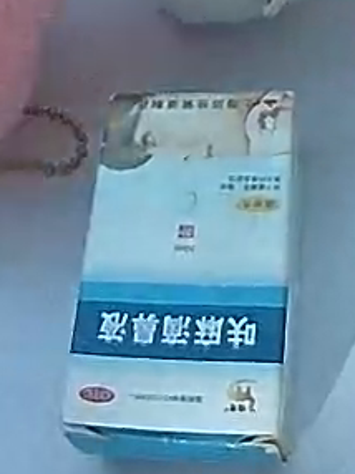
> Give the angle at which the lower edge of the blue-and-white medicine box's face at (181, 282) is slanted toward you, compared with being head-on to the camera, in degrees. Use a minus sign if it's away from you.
20
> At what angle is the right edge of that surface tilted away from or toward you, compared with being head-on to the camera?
10 deg toward
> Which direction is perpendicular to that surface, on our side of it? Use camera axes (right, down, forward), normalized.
(-0.17, -0.38, -0.91)
